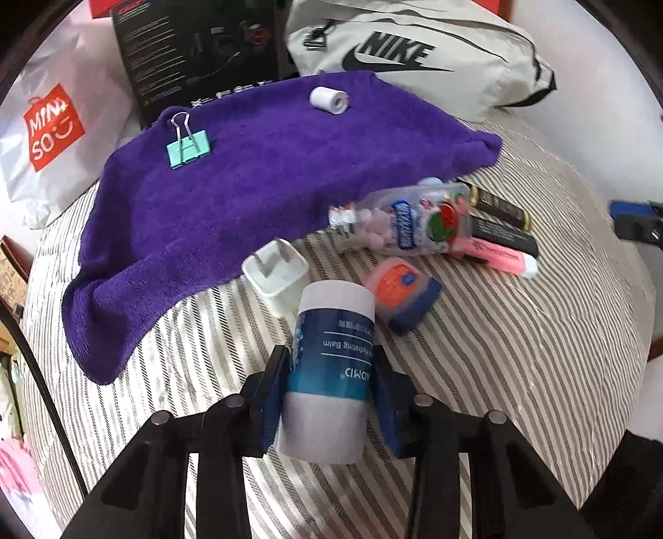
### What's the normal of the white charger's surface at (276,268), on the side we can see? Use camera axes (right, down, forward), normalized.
[0.04, -0.43, -0.90]

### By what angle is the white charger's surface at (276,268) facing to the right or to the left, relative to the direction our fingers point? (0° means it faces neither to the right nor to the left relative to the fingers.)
to the right by 1 degree

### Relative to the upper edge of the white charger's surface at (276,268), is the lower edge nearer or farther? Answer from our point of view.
nearer

